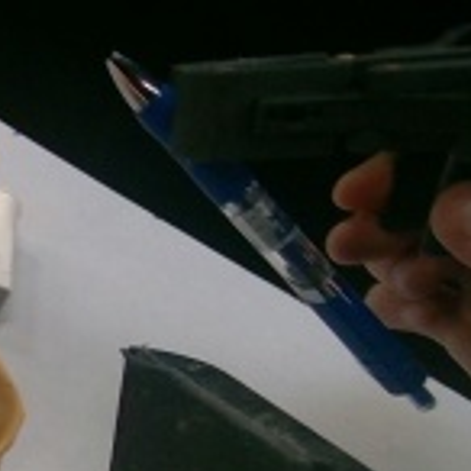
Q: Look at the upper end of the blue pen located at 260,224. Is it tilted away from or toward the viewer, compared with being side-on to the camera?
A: Toward.
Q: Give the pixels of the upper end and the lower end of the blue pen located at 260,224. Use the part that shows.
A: 104,63 and 434,406
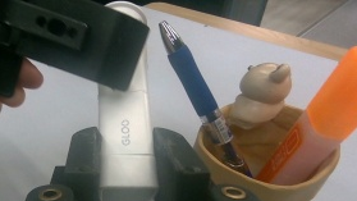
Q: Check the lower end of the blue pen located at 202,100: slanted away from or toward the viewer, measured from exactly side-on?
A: Away.
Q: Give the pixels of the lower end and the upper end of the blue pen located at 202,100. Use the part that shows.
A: 241,179 and 163,21
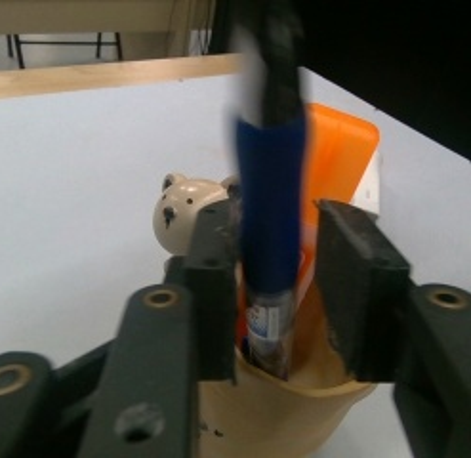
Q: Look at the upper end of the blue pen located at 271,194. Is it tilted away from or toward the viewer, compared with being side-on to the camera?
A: Toward.
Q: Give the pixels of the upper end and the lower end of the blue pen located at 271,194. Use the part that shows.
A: 273,0 and 268,376
